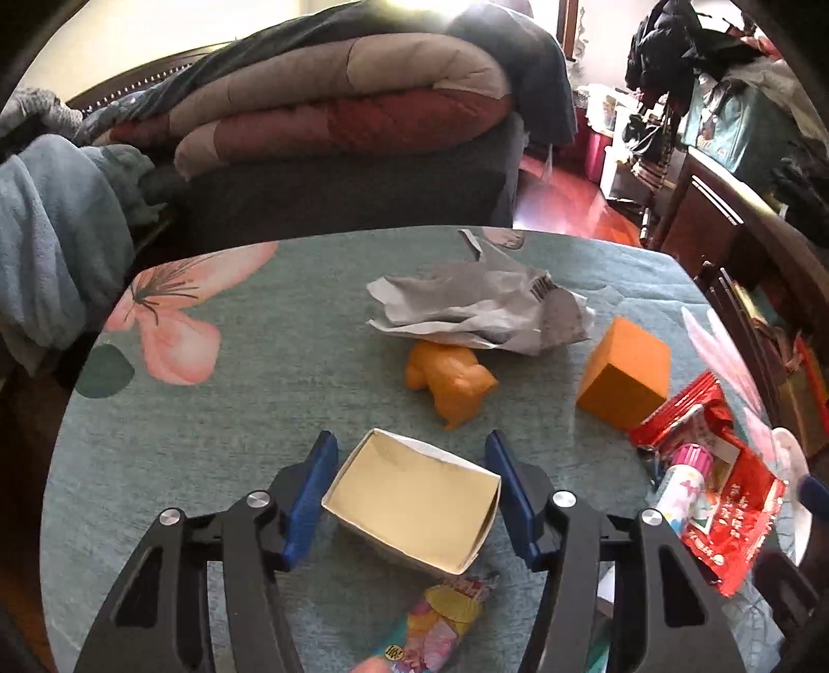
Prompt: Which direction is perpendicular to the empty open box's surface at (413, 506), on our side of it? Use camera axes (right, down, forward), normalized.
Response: (-0.12, -0.71, -0.70)

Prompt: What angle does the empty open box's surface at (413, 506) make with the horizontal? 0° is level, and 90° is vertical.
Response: 10 deg

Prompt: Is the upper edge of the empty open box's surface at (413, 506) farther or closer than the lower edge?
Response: Farther

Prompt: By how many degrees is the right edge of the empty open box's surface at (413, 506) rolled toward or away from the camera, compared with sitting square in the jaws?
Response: Toward by 8 deg

